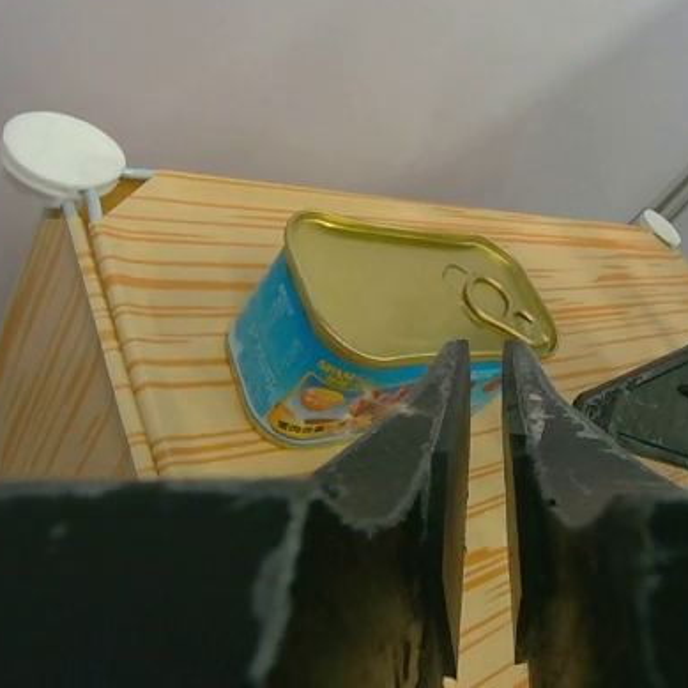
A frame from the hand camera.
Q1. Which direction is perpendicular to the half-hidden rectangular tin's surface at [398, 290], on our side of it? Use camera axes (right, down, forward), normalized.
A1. (0.47, -0.59, -0.66)

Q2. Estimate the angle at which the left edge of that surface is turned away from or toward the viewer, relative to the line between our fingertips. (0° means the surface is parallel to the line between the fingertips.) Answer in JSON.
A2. {"direction": "toward", "degrees": 36}

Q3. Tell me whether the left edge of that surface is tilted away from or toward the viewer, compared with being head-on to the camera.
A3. Toward.

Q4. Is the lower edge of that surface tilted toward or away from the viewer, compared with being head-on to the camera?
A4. Toward.

